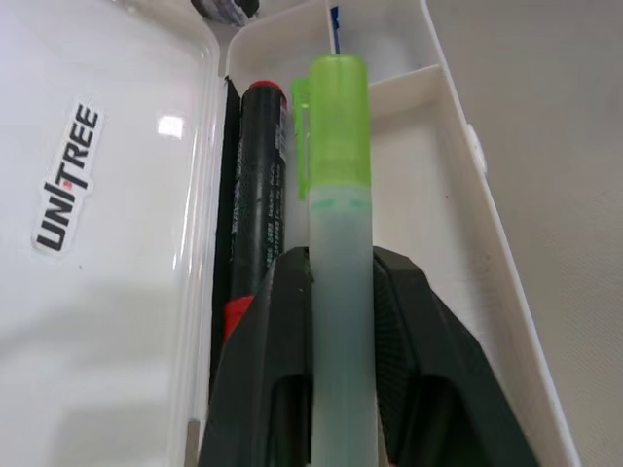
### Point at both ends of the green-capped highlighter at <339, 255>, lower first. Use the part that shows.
<347, 466> and <331, 55>

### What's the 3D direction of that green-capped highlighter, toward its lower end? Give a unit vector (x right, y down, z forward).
[0.02, 0.96, -0.28]

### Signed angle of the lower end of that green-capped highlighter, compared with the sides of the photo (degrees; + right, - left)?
2

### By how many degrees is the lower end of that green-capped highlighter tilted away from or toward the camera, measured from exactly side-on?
toward the camera by 16°

